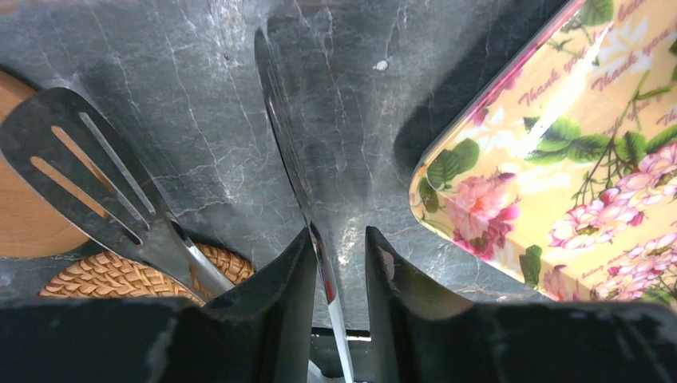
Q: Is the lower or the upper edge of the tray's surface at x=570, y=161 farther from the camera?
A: The lower edge
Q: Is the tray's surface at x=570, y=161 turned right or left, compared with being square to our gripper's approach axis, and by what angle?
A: 3 degrees right
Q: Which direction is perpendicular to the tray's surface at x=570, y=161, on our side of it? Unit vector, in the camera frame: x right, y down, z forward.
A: x=0.04, y=0.60, z=-0.80
